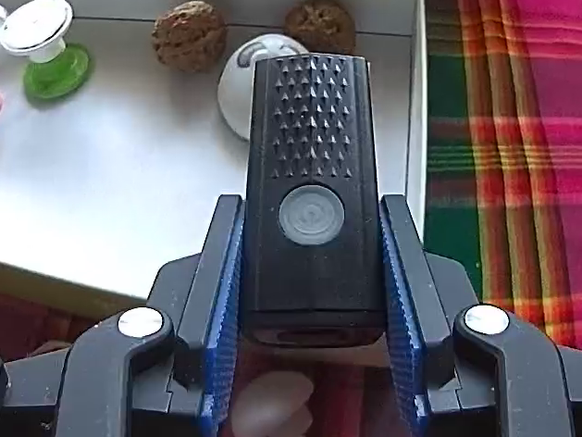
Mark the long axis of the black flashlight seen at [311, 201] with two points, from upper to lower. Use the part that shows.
[307, 54] and [314, 347]
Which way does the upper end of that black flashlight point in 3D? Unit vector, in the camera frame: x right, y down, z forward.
[0.00, -0.91, 0.42]
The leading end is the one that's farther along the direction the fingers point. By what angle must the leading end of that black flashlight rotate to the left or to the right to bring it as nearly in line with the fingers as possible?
turn it 1° to the right
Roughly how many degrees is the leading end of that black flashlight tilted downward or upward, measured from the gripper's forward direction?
35° upward
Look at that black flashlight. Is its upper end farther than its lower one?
yes
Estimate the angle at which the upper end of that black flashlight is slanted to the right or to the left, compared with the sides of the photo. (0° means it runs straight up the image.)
1° to the left
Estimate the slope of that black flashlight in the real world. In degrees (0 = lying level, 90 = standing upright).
4°
